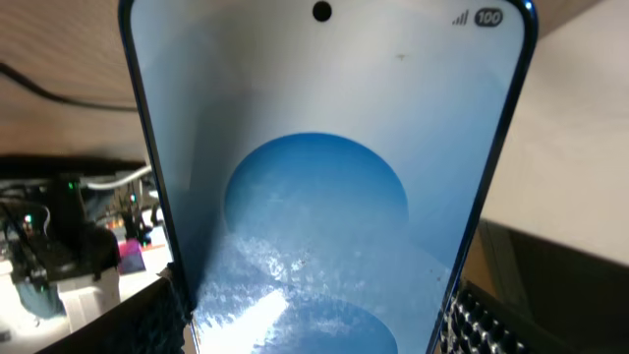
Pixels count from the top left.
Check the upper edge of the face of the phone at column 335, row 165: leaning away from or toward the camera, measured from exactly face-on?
Toward

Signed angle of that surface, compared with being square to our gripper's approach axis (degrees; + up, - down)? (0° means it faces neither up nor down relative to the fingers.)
-1

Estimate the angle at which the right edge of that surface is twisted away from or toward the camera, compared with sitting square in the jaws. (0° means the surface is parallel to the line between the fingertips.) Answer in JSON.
{"direction": "toward", "degrees": 5}

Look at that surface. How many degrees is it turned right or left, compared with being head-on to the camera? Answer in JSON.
{"direction": "left", "degrees": 2}

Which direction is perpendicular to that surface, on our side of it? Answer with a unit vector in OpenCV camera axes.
x=-0.09, y=0.45, z=-0.89

